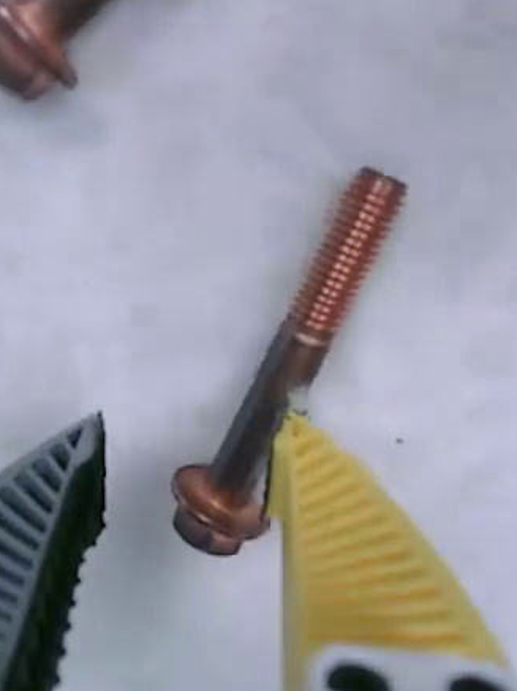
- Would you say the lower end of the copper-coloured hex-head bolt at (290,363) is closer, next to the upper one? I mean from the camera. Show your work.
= Ends: lower (194,546); upper (389,177)
Axis, upper to lower (right, down, forward): [-0.43, 0.85, 0.30]
Result: No.
